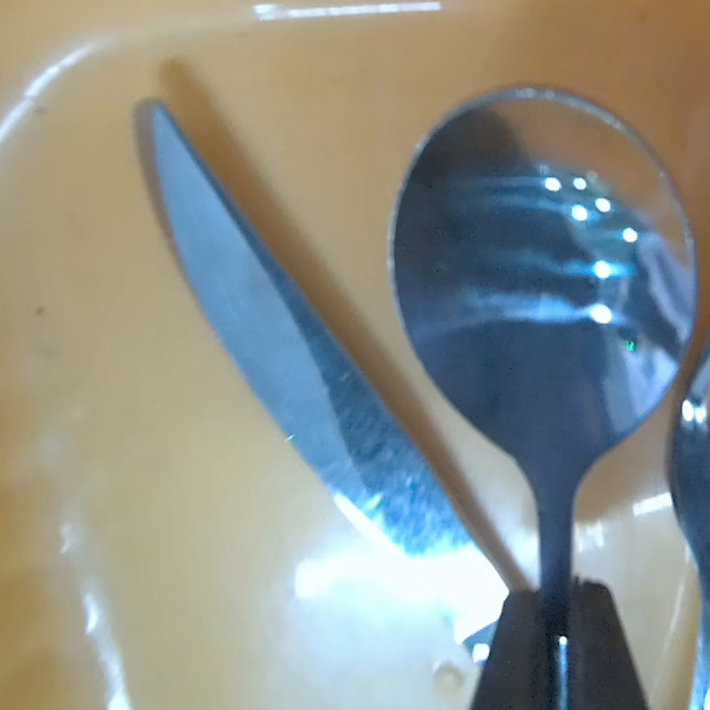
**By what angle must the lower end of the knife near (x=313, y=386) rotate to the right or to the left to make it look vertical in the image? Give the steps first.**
Ends: lower (x=492, y=649); upper (x=126, y=112)
Result: Turn it left by 34 degrees

